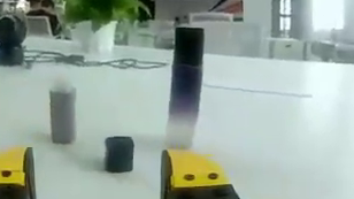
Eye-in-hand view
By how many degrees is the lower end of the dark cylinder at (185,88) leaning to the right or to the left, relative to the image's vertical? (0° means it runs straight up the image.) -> Left by 5 deg
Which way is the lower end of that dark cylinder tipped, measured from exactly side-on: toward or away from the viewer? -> Away
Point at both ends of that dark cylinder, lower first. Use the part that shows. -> (178,148) and (189,27)
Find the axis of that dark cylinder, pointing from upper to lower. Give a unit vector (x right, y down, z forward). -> [-0.08, 0.96, 0.28]
